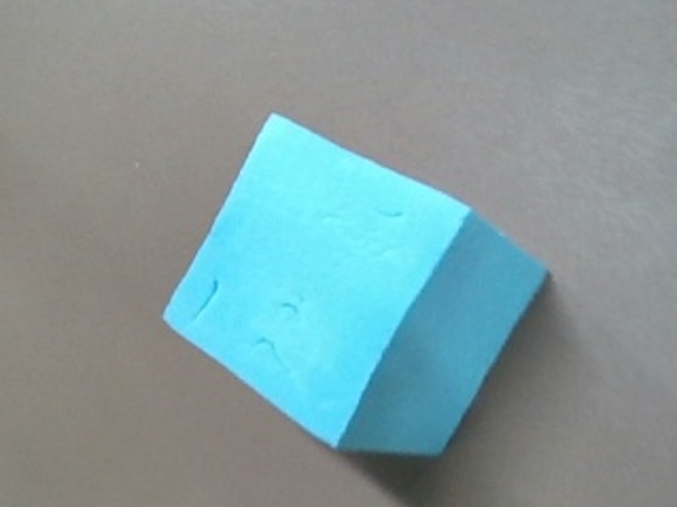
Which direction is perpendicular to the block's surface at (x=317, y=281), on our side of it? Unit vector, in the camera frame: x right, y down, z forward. (-0.47, -0.23, -0.85)
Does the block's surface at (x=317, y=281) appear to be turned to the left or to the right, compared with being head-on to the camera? Left
